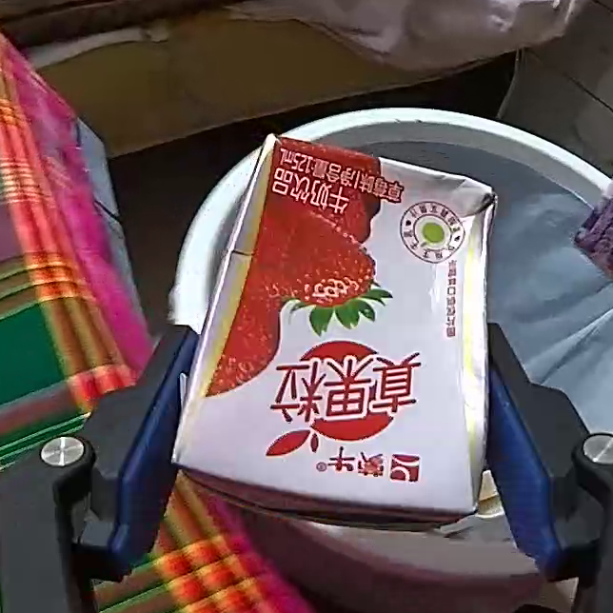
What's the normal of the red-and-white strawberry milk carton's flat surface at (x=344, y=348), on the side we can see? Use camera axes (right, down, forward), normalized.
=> [0.08, -0.43, -0.90]
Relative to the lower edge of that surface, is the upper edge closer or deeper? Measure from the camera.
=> Deeper
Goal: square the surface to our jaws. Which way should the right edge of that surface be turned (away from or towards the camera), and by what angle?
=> Turn it towards the camera by 6°
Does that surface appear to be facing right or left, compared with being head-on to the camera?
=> Right
